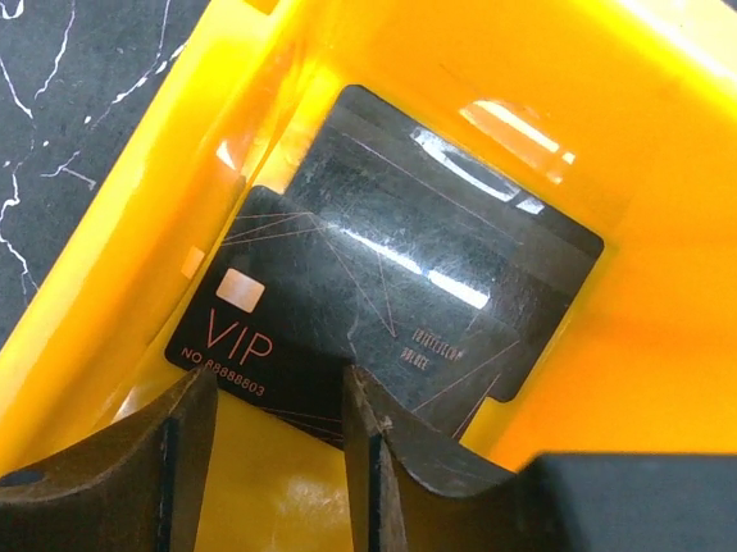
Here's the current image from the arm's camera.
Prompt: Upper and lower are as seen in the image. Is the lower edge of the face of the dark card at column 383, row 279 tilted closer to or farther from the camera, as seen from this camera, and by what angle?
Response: Farther by 2°.

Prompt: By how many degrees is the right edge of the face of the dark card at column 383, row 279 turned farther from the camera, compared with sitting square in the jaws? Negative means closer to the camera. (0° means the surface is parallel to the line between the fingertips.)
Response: 4

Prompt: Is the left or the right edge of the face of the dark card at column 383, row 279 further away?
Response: Right.

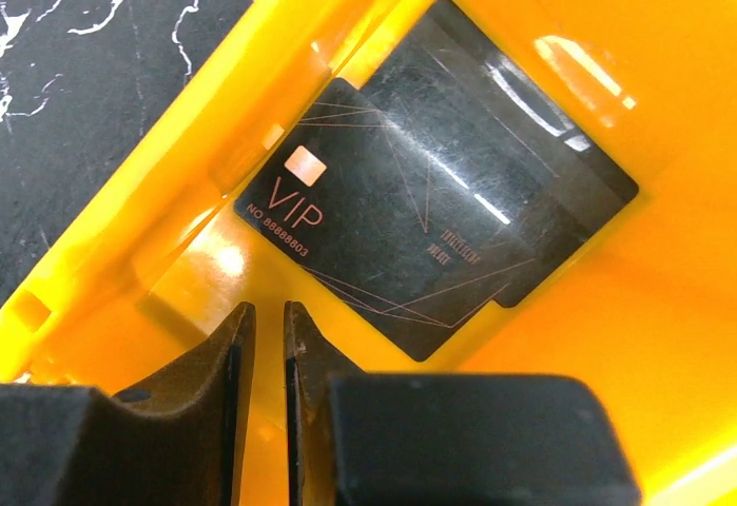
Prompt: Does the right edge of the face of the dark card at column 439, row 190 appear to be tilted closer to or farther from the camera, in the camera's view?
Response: Farther.

